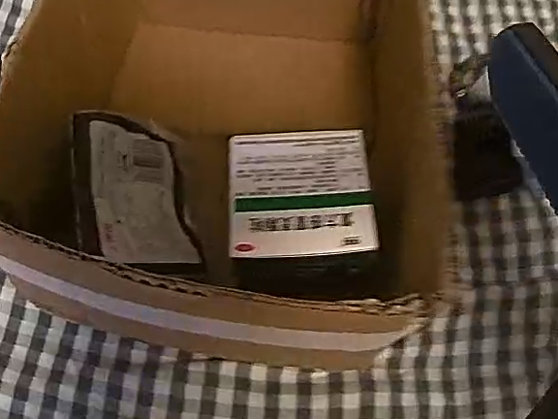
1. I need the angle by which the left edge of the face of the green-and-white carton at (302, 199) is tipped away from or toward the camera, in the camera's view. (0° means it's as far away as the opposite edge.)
3 degrees toward.
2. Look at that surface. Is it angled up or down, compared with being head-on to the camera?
Up.
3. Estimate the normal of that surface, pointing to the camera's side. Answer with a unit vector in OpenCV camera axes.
[0.01, -0.38, -0.92]
